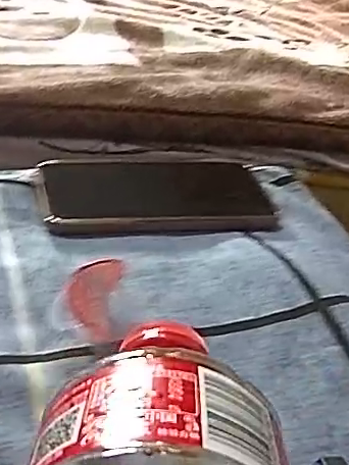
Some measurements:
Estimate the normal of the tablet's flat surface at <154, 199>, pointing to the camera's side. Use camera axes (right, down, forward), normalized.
(0.16, -0.81, -0.57)
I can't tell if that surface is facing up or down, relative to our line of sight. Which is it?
Up.
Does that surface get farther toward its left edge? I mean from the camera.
No.
